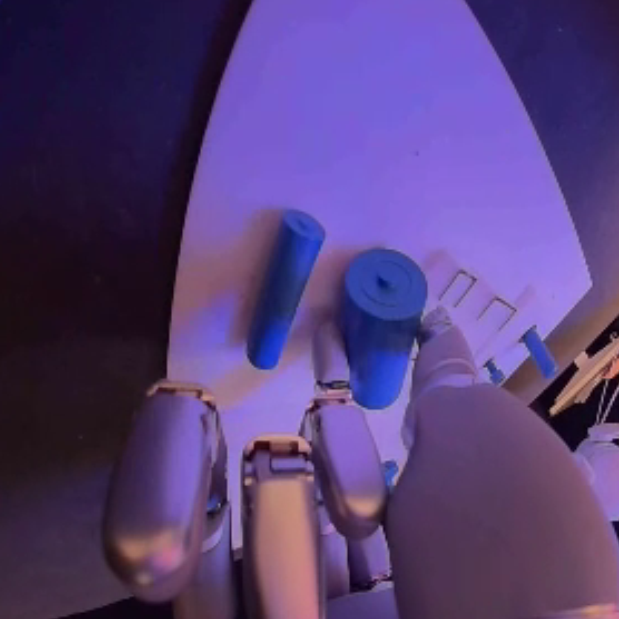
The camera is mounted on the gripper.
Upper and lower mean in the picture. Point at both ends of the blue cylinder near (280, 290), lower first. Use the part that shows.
(257, 367) and (307, 214)
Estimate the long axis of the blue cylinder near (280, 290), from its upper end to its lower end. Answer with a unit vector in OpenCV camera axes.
[-0.37, 0.75, 0.55]
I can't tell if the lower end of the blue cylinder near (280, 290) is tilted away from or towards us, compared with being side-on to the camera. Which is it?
away
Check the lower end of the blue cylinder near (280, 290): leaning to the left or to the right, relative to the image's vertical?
left
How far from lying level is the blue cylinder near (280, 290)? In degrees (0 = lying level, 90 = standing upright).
0 deg
